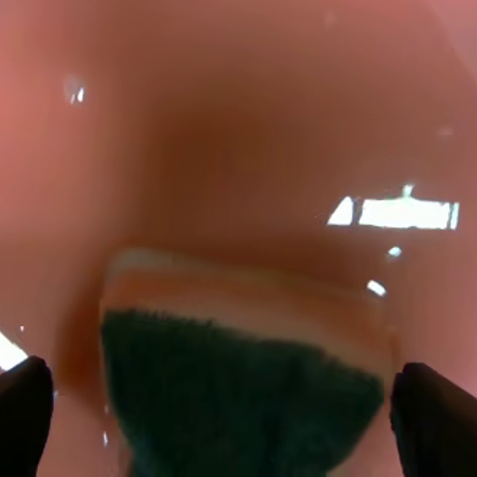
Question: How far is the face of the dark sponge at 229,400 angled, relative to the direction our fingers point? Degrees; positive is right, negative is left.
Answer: -4

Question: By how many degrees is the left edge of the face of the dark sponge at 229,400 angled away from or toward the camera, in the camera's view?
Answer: 4 degrees away

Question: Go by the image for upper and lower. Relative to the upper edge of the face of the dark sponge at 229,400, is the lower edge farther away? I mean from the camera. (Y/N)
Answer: Y

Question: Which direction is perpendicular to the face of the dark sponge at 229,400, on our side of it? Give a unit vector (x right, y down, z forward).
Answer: [-0.04, 0.12, -0.99]

